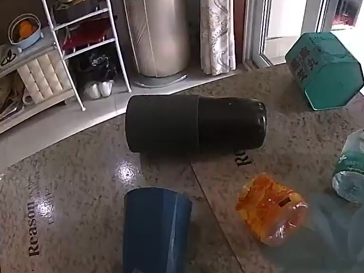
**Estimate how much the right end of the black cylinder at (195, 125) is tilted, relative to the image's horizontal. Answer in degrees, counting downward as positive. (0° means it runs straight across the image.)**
2

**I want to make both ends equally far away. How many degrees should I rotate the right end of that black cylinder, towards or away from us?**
turn it away from us by 1°

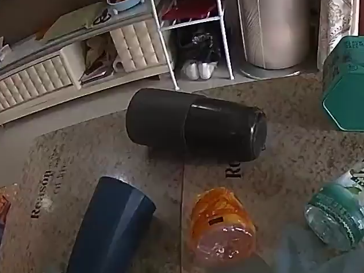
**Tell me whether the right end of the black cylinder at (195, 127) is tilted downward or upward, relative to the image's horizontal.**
downward

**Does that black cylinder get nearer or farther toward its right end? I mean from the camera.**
nearer

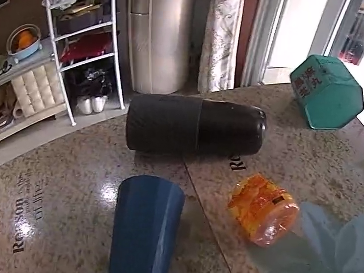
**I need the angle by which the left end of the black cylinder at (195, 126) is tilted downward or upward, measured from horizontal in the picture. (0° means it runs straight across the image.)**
upward by 5°

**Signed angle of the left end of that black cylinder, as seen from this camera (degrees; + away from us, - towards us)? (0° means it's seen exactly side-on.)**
0

